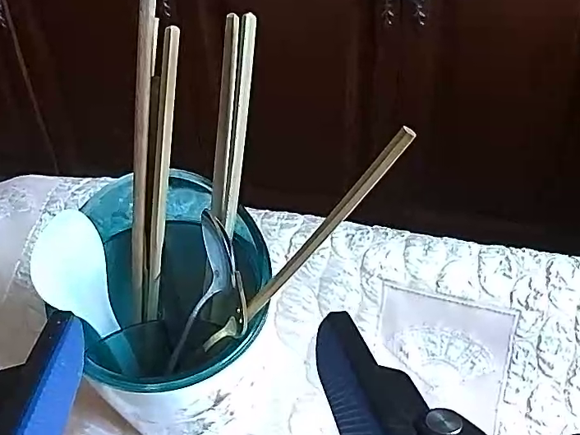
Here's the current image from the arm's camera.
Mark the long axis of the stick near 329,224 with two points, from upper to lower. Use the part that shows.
410,129 and 244,317
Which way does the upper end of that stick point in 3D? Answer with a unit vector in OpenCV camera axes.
[0.57, -0.68, -0.46]
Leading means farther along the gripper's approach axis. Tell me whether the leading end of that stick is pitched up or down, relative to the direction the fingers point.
down
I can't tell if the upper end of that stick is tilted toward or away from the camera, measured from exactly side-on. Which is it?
toward
